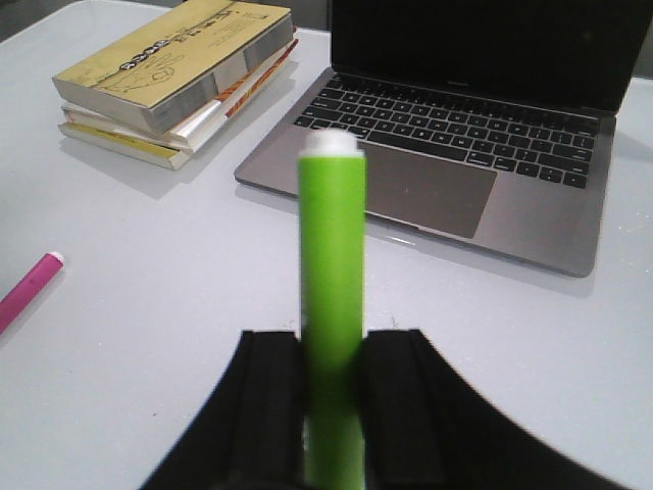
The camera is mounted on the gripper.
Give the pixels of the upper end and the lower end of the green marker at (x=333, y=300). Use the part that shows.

(x=332, y=130) and (x=334, y=489)

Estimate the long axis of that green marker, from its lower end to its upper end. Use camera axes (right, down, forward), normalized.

(-0.01, -0.98, -0.19)

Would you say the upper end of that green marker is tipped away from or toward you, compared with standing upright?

Away.

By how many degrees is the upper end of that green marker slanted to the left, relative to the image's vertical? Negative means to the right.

0

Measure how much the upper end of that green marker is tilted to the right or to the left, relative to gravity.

9° right.

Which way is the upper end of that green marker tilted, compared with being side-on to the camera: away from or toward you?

Toward.

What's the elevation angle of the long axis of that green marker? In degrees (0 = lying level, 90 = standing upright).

51°.

